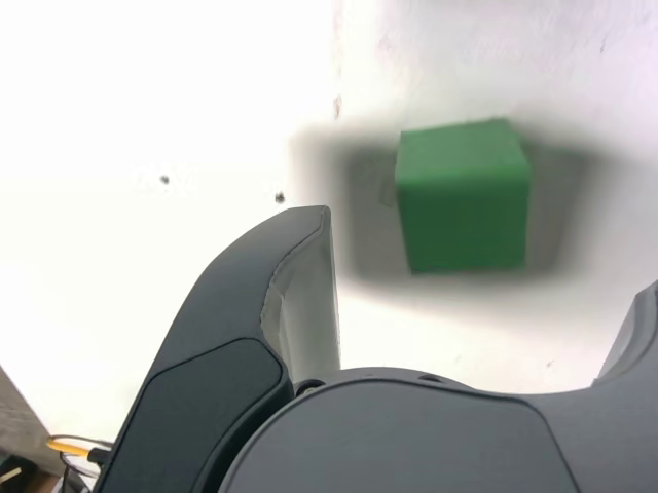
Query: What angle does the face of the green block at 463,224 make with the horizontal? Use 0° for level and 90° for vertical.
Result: 2°
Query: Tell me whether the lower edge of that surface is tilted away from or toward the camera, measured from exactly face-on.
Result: away
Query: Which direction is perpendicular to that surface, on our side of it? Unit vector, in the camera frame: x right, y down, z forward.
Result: x=-0.19, y=0.57, z=-0.80
